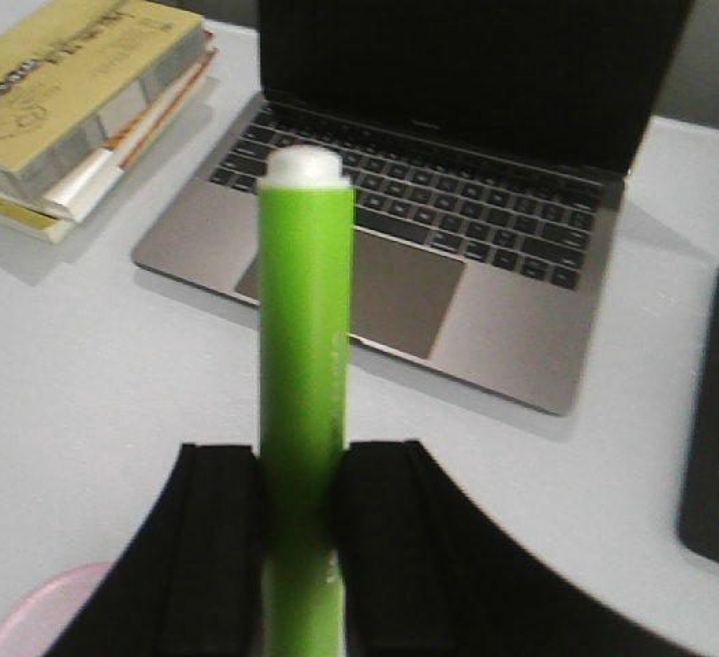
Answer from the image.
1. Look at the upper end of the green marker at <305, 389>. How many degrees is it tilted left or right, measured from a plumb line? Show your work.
Ends: upper <309, 147>; lower <301, 656>
Axis, lower to upper (right, down, forward): (0.04, -0.95, -0.30)
Up: (0.02, -0.55, -0.83)
Result: 9 deg right.
